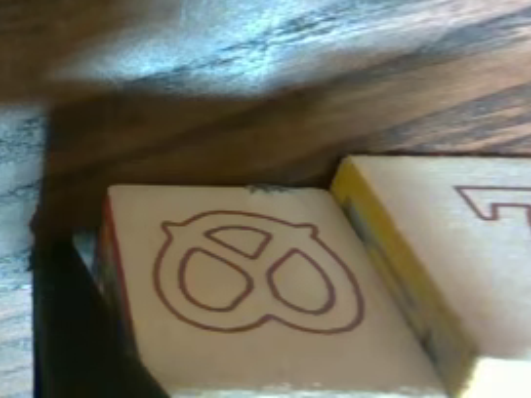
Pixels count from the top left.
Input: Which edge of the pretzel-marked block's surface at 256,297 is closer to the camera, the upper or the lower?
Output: Lower
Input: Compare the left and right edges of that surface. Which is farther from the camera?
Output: Right
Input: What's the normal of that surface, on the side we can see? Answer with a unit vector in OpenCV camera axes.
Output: x=0.26, y=-0.69, z=-0.68
